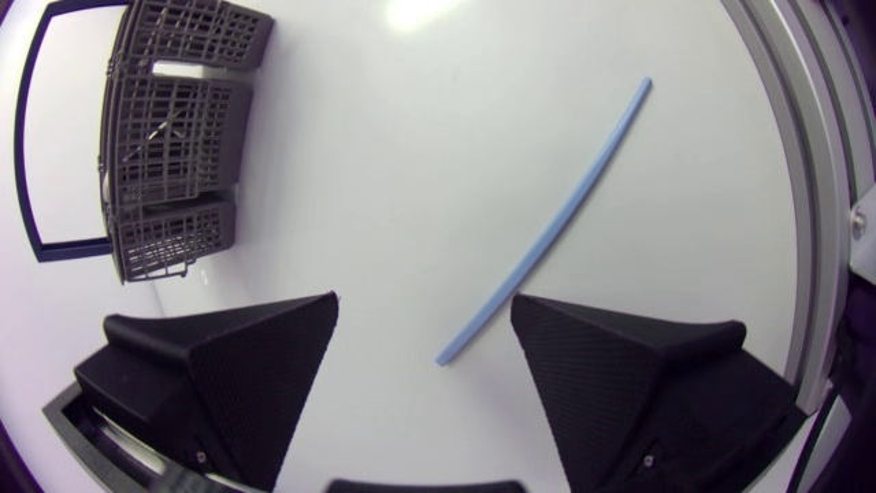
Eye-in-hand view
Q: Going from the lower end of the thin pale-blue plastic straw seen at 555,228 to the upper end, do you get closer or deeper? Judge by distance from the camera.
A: closer
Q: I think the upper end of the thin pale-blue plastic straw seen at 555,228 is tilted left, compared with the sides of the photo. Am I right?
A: no
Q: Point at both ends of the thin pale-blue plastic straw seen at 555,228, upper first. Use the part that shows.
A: 649,79 and 439,364
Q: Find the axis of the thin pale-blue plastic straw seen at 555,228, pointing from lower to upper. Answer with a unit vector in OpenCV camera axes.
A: x=0.50, y=-0.76, z=-0.42
